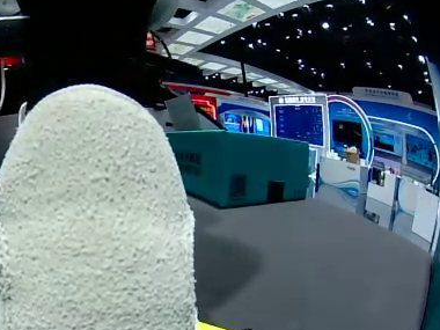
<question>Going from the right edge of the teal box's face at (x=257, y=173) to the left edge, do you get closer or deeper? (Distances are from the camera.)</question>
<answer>Closer.</answer>
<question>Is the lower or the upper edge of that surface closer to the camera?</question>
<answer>Upper.</answer>
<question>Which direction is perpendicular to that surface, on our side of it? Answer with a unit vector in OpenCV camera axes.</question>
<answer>[0.60, 0.11, -0.79]</answer>
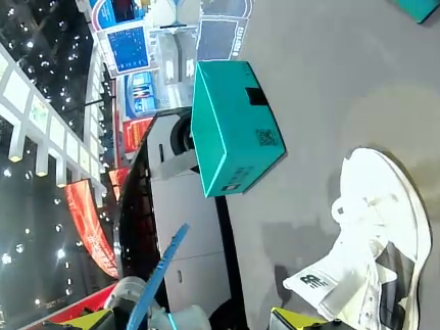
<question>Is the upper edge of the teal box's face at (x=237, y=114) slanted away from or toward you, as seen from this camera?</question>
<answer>Away.</answer>
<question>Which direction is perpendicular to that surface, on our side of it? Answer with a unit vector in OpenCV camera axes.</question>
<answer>[0.19, -0.38, -0.91]</answer>
